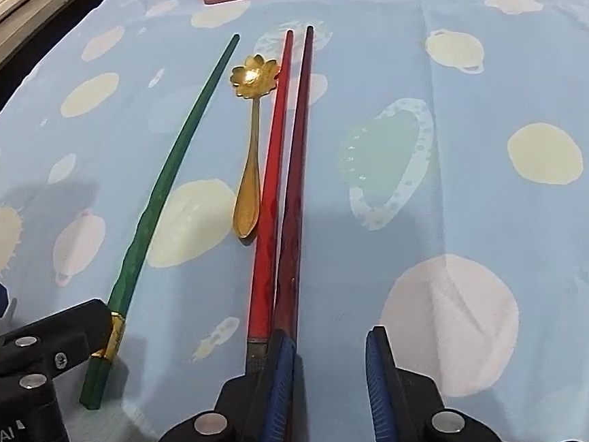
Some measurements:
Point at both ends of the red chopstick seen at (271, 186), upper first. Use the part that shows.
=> (290, 30) and (259, 343)
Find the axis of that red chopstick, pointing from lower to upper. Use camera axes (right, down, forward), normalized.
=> [0.04, -0.80, 0.60]
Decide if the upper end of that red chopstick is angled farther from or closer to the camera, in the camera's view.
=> farther
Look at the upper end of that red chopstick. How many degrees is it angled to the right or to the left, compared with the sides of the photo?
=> right by 6 degrees
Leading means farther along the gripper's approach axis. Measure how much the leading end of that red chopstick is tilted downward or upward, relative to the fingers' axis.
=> up by 41 degrees
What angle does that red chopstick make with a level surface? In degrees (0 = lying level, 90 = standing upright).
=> 0 degrees
